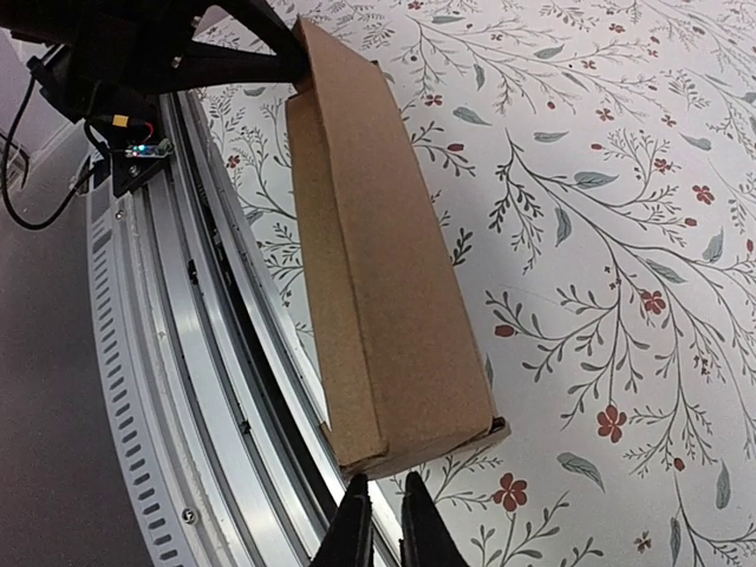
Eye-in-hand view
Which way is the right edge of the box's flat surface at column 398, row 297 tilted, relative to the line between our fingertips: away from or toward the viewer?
Away from the viewer.

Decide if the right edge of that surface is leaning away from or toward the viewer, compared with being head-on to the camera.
Away from the viewer.

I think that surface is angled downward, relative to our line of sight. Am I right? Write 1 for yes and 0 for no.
0

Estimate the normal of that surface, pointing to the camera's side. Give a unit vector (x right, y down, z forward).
[0.71, -0.38, -0.60]

